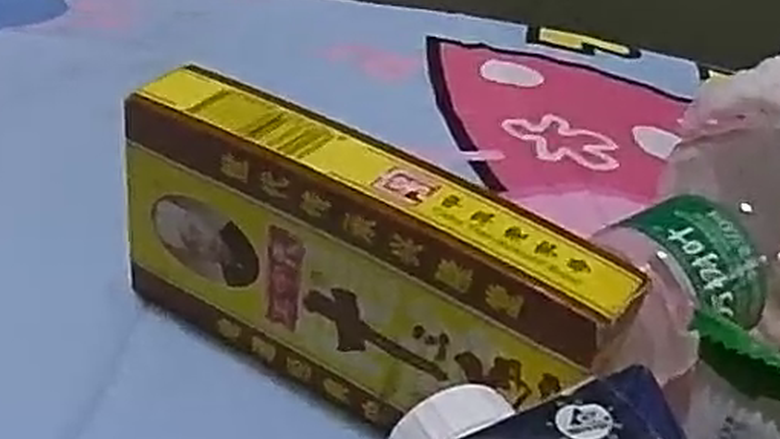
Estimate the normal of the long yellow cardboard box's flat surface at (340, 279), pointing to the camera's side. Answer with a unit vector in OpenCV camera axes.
[-0.53, 0.40, -0.75]

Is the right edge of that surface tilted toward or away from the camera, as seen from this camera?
Toward

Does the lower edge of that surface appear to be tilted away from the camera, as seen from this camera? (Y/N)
Y

